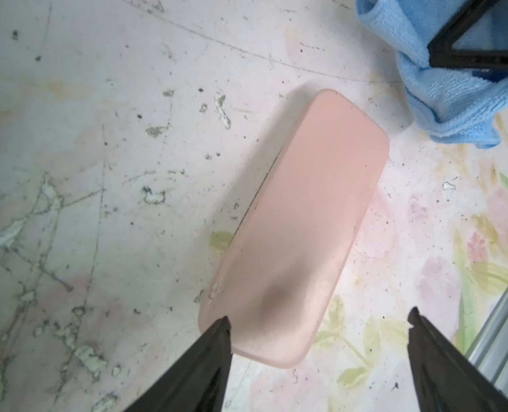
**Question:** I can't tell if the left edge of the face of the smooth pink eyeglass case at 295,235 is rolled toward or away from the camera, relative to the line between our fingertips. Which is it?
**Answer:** toward the camera

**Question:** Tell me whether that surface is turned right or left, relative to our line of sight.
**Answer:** right

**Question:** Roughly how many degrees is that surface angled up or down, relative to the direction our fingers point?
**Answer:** 31 degrees up

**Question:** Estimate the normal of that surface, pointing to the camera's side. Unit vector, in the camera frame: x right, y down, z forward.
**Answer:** [0.10, -0.05, -0.99]

